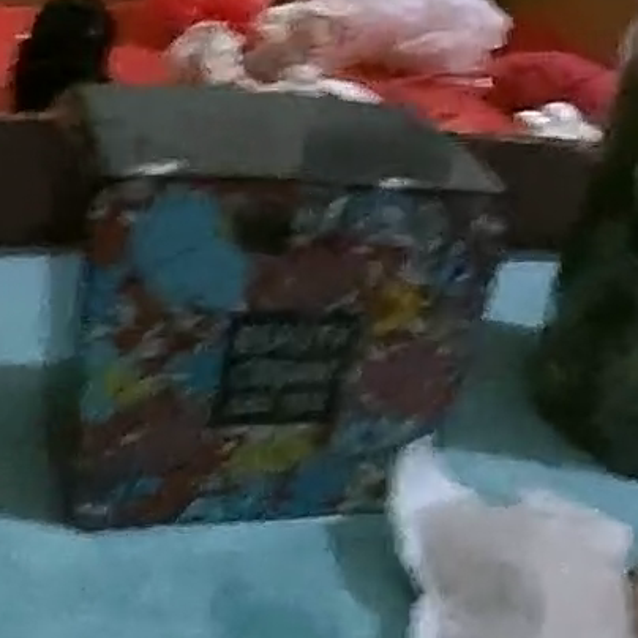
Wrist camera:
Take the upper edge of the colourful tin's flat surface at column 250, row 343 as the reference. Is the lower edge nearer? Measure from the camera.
No.
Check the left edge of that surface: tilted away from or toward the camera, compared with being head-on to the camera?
Toward the camera.
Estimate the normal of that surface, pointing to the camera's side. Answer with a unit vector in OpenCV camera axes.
[0.33, 0.53, -0.78]
